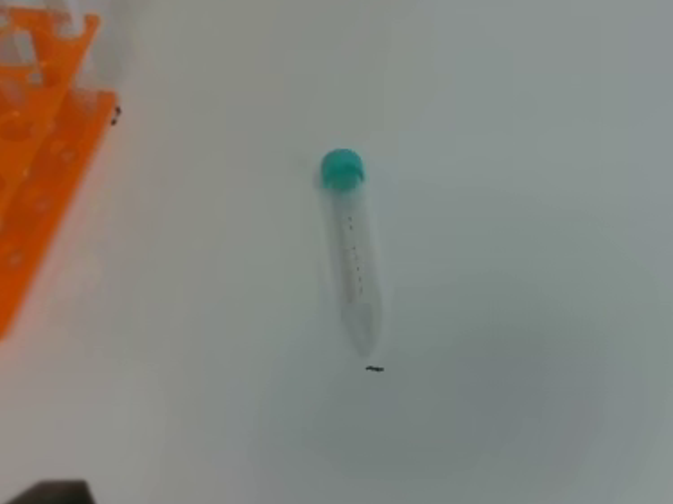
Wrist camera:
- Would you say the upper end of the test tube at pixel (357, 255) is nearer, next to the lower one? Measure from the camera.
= Nope
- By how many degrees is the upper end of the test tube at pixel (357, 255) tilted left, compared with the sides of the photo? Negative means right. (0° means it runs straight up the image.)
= 8
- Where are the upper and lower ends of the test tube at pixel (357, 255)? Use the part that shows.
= (342, 149) and (370, 360)
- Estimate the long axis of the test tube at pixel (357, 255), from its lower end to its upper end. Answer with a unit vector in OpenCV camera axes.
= x=-0.09, y=-0.74, z=0.66
